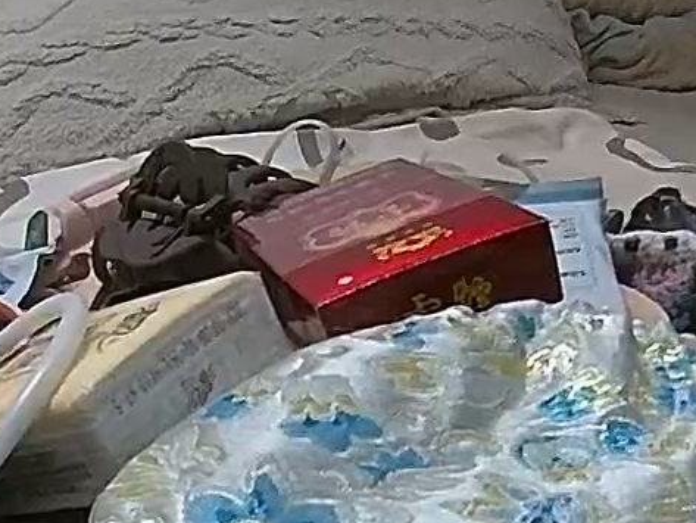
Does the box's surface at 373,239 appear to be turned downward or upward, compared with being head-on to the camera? up
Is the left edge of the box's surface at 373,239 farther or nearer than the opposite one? farther
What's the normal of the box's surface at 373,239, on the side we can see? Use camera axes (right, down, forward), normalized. (-0.29, -0.88, -0.37)
